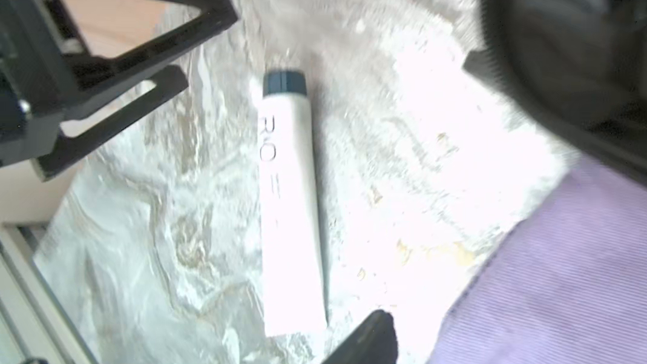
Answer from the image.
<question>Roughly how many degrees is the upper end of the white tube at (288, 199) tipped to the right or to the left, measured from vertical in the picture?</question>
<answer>3 deg left</answer>
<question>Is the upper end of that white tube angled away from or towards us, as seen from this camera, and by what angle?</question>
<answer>2 deg towards</answer>
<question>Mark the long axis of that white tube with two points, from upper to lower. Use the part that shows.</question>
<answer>(282, 71) and (295, 338)</answer>
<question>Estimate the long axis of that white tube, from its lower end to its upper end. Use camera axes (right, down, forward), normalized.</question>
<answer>[-0.10, -1.00, -0.01]</answer>
